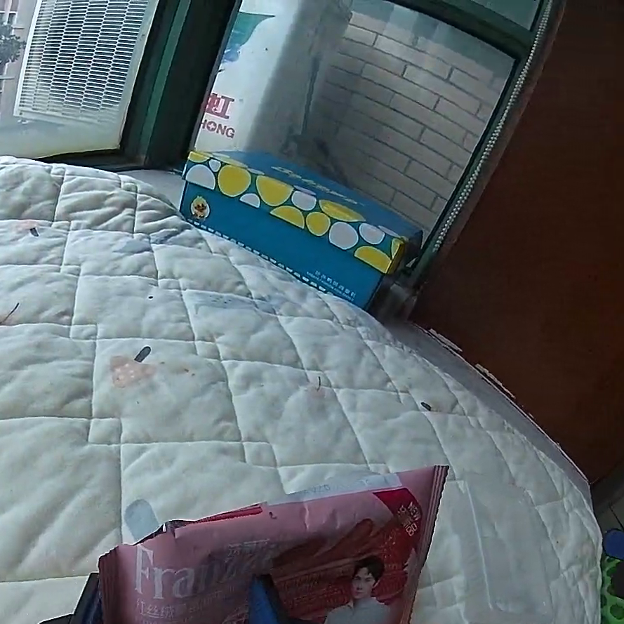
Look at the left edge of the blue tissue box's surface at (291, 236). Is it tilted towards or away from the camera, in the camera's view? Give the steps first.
Normal (right, down, forward): x=-0.43, y=0.38, z=-0.82
Result: away
